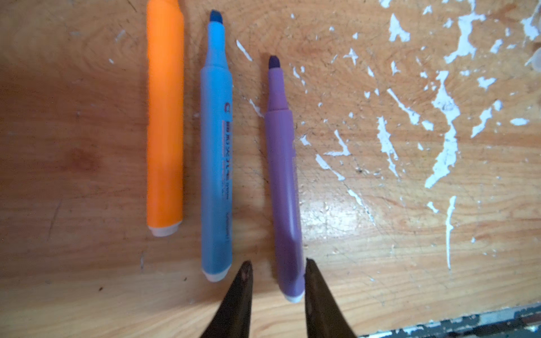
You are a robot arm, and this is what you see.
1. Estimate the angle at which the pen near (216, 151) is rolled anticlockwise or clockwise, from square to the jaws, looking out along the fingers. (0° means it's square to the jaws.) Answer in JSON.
{"direction": "clockwise", "degrees": 2}
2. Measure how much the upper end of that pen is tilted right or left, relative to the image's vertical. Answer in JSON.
{"direction": "none", "degrees": 0}
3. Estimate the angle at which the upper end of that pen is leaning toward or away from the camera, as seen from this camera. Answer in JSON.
{"direction": "toward", "degrees": 3}
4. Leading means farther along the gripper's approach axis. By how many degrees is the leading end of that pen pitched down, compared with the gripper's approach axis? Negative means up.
-68
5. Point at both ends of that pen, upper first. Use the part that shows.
(216, 10) and (216, 281)
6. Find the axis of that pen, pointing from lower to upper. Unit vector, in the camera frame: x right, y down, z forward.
x=0.02, y=-0.99, z=-0.12
